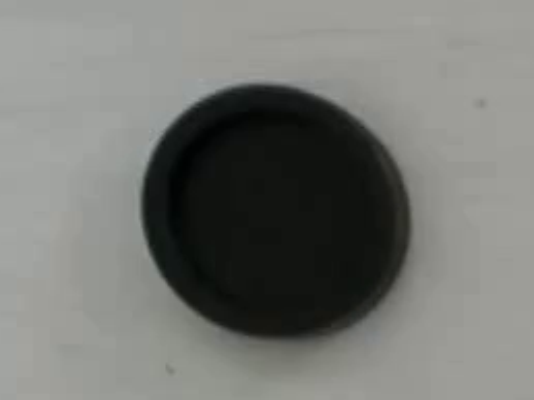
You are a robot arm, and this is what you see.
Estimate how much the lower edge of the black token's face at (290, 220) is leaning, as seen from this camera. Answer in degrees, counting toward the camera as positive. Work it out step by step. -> Normal (right, down, forward): x=-0.33, y=-0.13, z=-0.94
Result: 7
